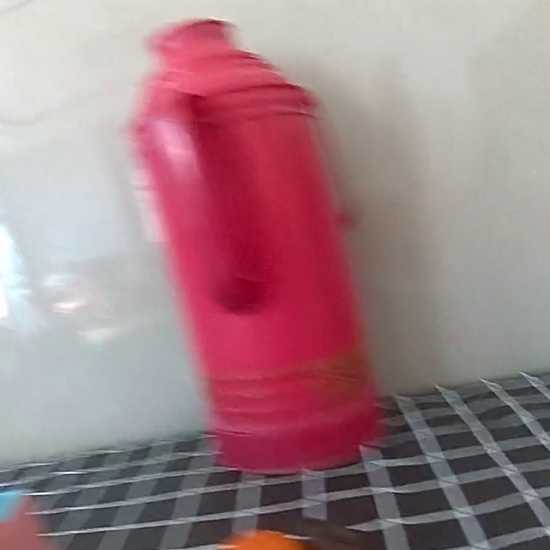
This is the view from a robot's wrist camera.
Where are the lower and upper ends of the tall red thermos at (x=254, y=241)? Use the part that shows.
(x=303, y=472) and (x=186, y=20)
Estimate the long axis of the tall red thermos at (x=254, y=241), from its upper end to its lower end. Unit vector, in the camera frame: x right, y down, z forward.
x=0.21, y=0.97, z=0.11
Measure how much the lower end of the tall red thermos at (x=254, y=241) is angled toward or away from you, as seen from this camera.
3 degrees away
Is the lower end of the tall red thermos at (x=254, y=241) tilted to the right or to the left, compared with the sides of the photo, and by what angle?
15 degrees right
